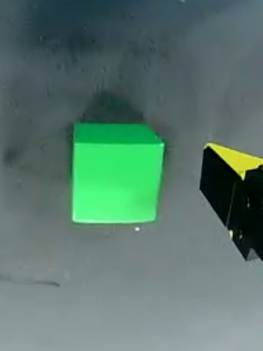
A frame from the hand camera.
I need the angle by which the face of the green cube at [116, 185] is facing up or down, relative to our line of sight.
25 degrees down
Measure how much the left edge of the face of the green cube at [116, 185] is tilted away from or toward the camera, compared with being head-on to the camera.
10 degrees toward
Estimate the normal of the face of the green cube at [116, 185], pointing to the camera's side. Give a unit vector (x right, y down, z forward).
(0.20, 0.38, -0.90)
